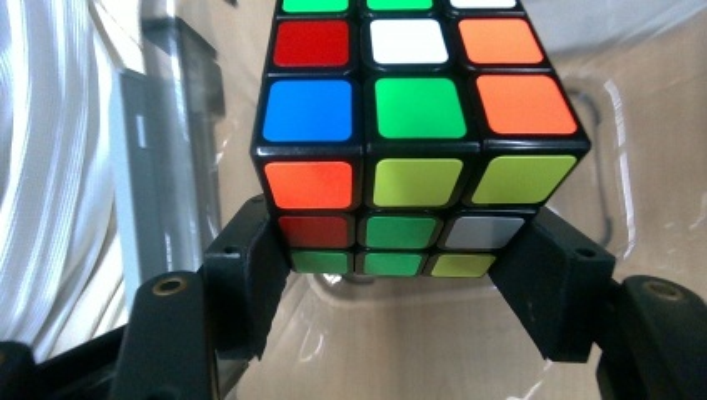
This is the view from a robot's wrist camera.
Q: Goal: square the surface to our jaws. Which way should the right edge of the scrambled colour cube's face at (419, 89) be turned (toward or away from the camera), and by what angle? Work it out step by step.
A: Normal (right, down, forward): x=-0.02, y=-0.46, z=-0.89
Line between the fingertips: x=1.00, y=0.01, z=0.01
Result: Turn it 2 degrees away from the camera
